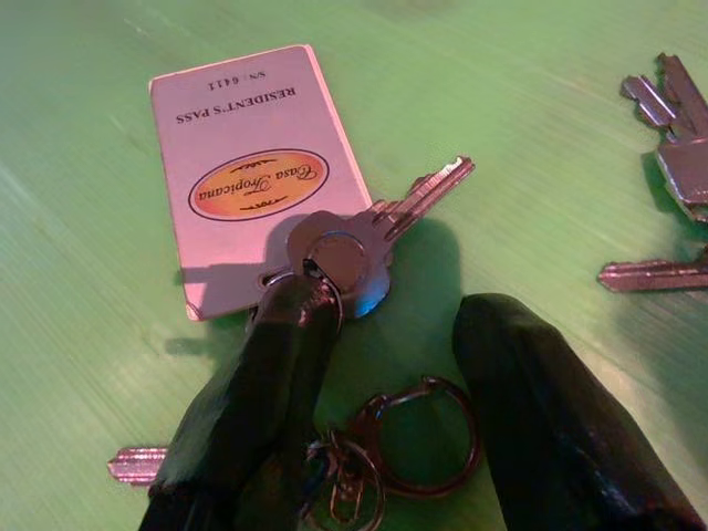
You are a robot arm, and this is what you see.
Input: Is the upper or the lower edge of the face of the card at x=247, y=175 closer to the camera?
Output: The lower edge.
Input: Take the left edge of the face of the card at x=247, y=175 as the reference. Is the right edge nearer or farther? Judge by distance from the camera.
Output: Nearer.
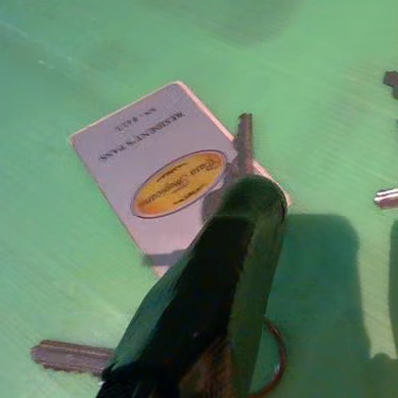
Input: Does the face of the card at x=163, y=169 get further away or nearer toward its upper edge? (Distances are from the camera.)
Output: Further away.
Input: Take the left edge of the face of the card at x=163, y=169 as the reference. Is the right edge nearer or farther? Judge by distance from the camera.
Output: Nearer.
